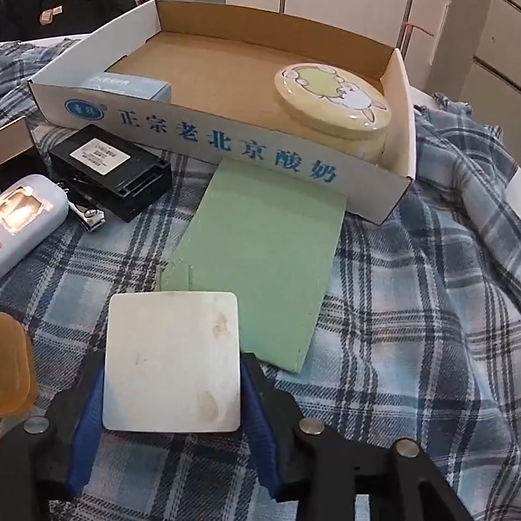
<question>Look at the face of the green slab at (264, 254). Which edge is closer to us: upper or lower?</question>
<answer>Lower</answer>
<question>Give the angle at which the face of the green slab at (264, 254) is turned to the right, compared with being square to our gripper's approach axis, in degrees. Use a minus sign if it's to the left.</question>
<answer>-10</answer>
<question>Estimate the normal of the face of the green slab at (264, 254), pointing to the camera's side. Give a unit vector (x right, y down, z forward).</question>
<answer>x=0.11, y=-0.46, z=-0.88</answer>
